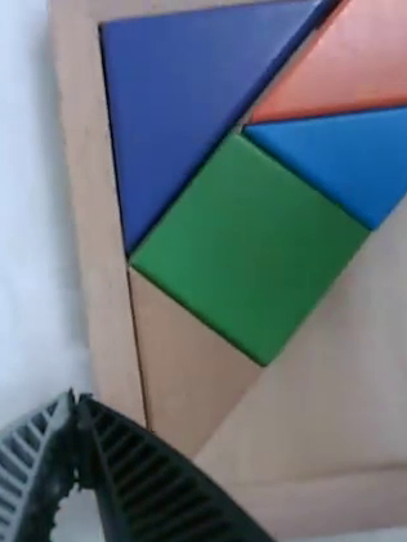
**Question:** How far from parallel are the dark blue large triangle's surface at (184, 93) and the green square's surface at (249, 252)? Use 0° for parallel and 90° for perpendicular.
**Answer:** 2 deg

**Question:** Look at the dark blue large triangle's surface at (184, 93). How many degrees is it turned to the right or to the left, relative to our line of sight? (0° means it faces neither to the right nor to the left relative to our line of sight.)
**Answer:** right by 5 deg

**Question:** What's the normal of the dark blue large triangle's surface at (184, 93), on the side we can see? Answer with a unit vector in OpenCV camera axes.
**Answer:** (0.11, -0.04, -0.99)

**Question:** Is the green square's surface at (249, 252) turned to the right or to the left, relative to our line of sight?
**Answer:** right

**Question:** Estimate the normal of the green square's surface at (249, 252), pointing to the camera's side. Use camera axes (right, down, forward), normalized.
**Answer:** (0.10, -0.07, -0.99)

